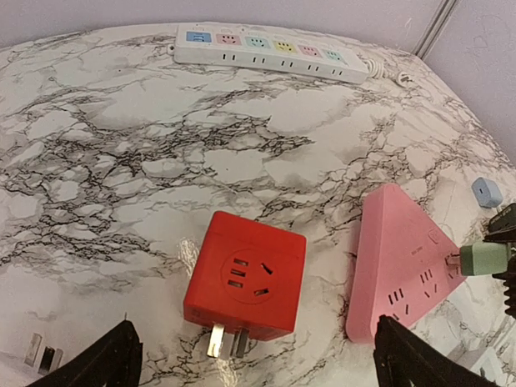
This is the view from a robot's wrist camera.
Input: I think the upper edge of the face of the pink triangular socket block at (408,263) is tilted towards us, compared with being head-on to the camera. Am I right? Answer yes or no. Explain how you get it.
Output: Normal (right, down, forward): (0.29, -0.40, -0.87)
Result: No
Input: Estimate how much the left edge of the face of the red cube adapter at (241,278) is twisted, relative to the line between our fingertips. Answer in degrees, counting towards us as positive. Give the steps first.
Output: Normal (right, down, forward): (0.23, -0.55, -0.80)
Line between the fingertips: (1.00, -0.02, 0.00)
Result: 14
